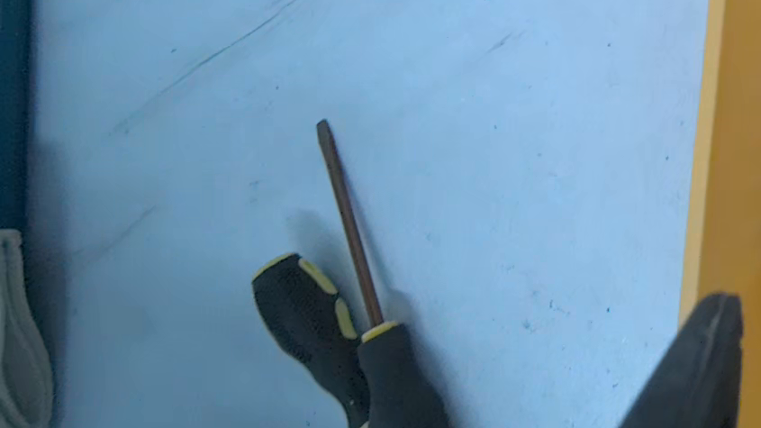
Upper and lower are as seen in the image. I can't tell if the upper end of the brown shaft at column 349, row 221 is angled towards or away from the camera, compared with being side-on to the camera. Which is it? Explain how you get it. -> Ends: upper column 321, row 120; lower column 378, row 325
Axis, lower to upper (right, down, forward): [-0.32, -0.93, 0.19]
Result: away from the camera
